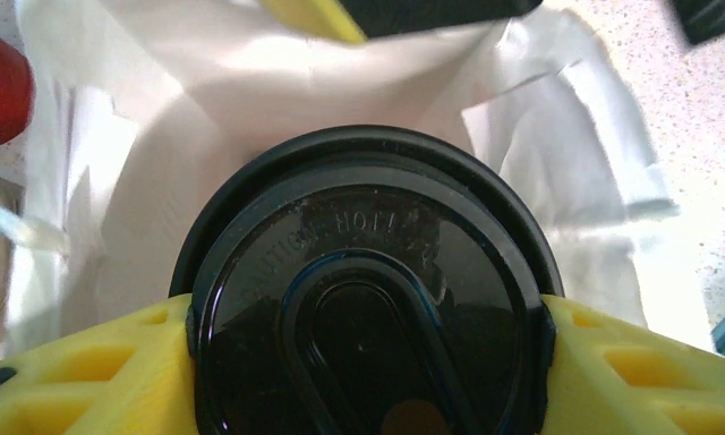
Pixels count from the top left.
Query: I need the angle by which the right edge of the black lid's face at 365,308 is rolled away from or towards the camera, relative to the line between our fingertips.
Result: 4 deg away from the camera
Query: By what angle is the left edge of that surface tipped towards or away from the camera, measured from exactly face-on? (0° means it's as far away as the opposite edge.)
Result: 3 deg towards the camera
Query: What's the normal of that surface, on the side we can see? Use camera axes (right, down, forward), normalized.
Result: x=0.04, y=0.05, z=-1.00
